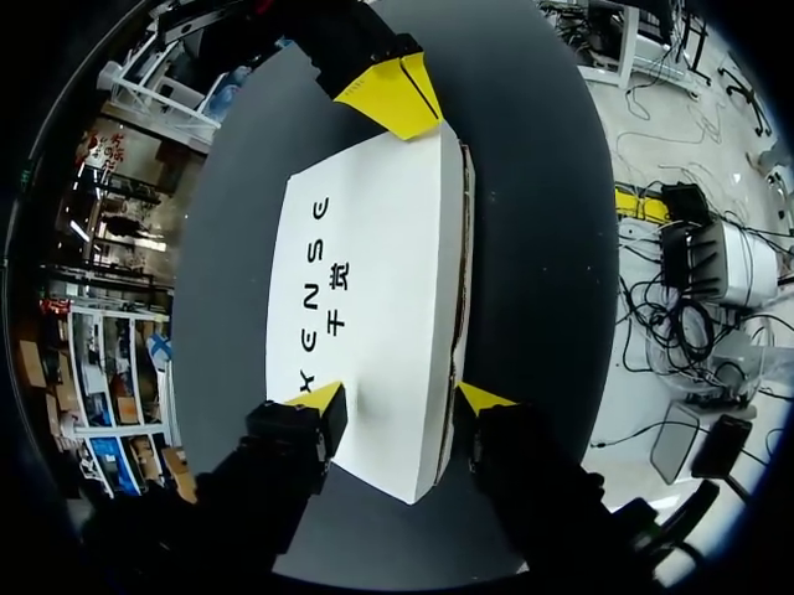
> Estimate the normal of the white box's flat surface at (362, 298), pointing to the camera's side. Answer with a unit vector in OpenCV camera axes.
[-0.57, -0.08, -0.82]
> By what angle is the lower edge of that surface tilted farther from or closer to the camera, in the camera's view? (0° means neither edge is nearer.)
closer to the camera by 6 degrees
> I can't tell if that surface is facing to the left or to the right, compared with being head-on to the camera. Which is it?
to the left
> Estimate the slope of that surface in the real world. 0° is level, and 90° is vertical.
8 degrees
